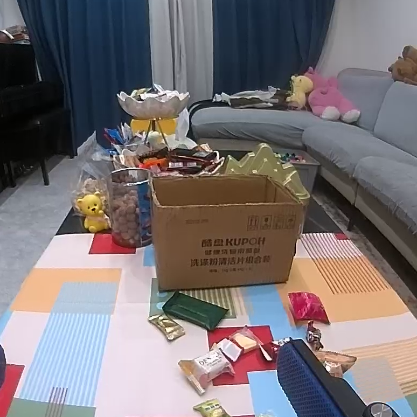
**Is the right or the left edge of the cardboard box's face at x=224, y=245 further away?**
right

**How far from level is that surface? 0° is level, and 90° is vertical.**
90°

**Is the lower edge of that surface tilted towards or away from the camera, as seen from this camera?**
away

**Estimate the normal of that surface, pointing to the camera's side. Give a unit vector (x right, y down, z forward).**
[0.19, 0.41, -0.89]

